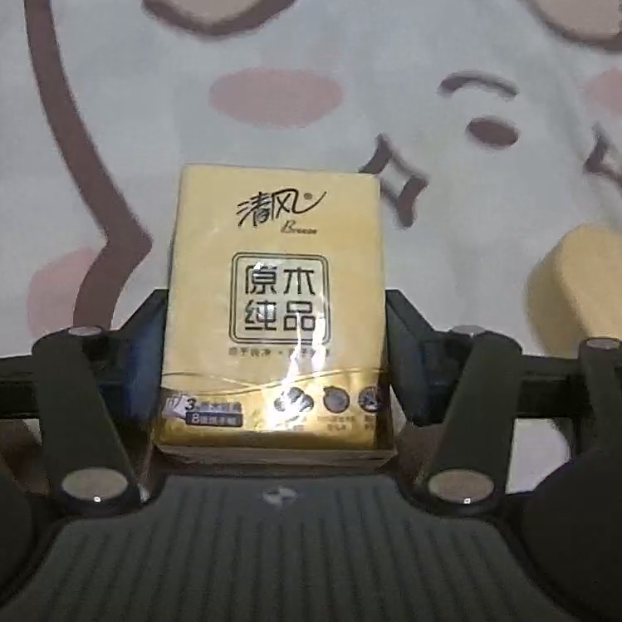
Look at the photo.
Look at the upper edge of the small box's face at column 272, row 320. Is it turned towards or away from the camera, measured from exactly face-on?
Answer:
Away.
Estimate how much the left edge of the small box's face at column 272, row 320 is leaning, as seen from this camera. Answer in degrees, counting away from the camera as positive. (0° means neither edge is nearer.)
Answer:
-2
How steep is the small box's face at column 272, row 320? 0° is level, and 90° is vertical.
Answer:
7°.
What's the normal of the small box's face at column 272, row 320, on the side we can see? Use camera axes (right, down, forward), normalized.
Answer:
[0.08, -0.32, -0.95]
